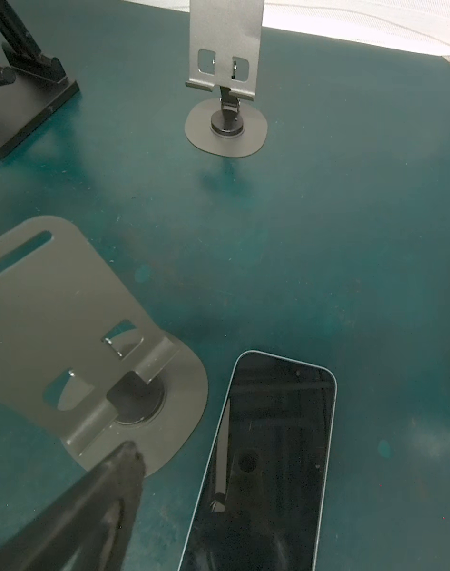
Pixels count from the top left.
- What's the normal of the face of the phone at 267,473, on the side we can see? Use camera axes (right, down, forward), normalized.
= [-0.02, -0.48, -0.88]
